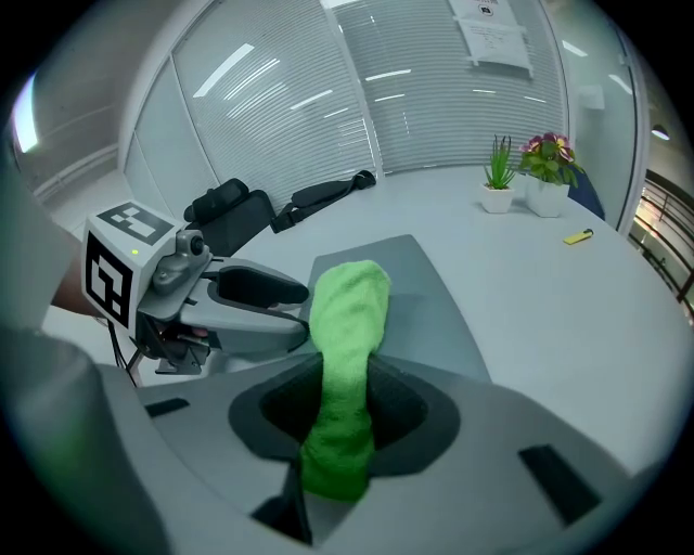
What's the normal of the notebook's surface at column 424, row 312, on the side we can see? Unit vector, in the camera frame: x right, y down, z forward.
[-0.28, -0.74, -0.61]
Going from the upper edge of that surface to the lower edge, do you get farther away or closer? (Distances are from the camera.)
Closer
